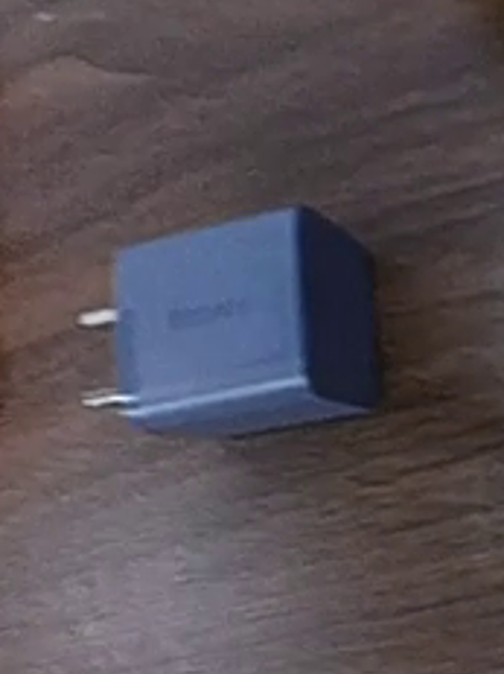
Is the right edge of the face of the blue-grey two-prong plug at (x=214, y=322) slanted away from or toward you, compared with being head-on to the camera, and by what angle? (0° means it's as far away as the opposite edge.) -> 32 deg toward
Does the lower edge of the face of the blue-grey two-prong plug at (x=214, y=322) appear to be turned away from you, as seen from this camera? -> no
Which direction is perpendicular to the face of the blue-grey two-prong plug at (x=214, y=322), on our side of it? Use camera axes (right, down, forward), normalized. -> x=-0.49, y=-0.13, z=-0.86
